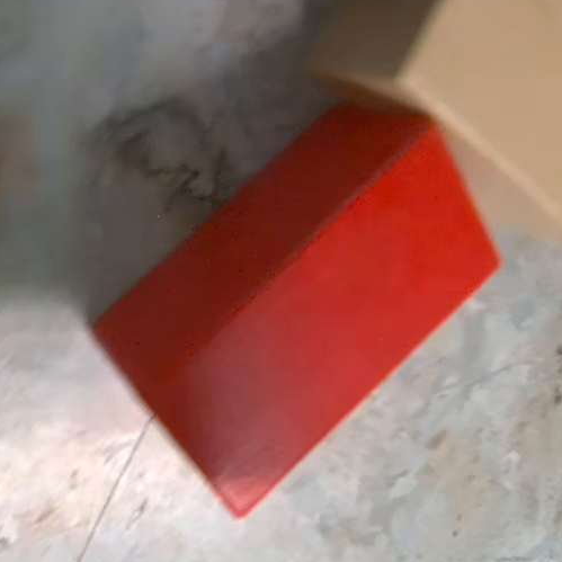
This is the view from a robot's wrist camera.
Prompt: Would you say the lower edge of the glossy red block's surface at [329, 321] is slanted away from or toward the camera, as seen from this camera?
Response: Away

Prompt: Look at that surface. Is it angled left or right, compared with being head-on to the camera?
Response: Right

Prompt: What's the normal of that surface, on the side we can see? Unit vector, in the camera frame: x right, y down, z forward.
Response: (0.45, 0.20, -0.87)

